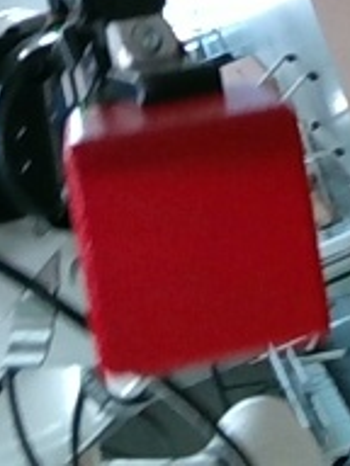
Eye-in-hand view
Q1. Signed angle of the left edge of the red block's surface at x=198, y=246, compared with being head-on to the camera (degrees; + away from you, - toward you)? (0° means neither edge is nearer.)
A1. -7

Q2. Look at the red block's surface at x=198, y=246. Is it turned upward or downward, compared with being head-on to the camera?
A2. downward

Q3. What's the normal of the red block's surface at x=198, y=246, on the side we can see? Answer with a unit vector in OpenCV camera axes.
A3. [0.10, 0.30, -0.95]

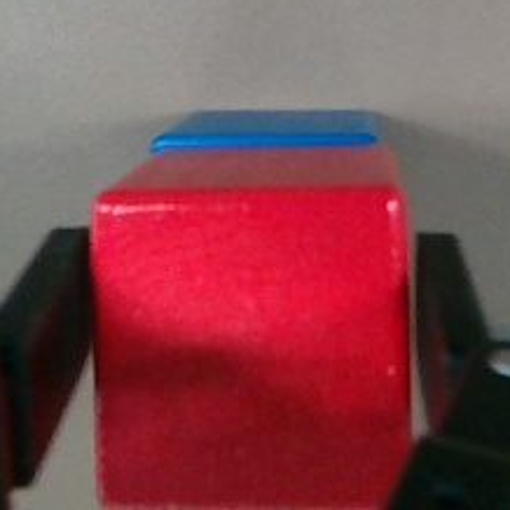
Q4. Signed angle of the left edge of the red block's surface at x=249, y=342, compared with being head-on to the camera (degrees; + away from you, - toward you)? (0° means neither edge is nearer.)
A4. 6

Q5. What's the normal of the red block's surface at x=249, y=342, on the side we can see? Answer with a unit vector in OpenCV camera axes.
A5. [-0.09, 0.24, -0.97]

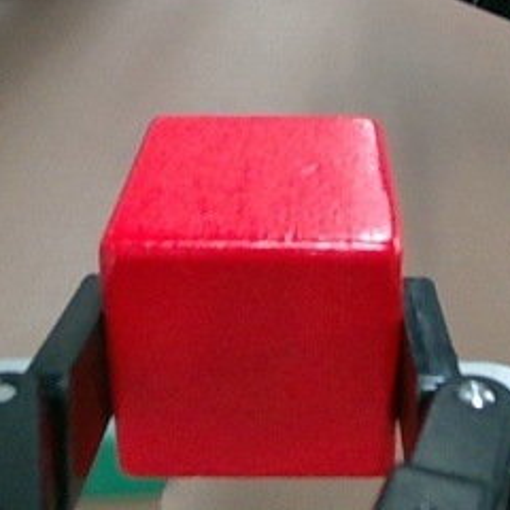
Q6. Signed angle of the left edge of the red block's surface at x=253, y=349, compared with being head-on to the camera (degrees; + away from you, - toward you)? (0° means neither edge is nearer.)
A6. 3

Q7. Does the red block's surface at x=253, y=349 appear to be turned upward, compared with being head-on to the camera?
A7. no

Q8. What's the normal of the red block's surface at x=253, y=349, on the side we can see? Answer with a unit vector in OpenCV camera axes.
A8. [-0.05, 0.49, -0.87]

